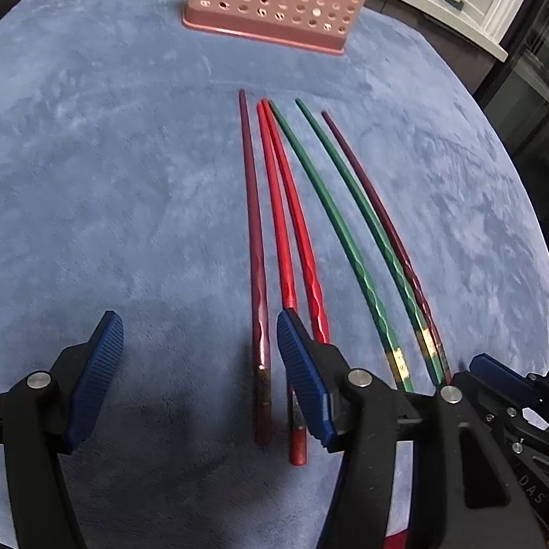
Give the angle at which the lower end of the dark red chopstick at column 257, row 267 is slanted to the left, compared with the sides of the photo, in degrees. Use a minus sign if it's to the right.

-3

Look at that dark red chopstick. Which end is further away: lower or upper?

Upper

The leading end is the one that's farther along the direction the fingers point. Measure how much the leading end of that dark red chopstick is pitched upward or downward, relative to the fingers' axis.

Up by 46°

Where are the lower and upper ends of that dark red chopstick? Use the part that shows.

column 262, row 444 and column 241, row 89

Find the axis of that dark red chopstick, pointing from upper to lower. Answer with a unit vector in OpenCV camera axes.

[0.08, 0.94, -0.34]

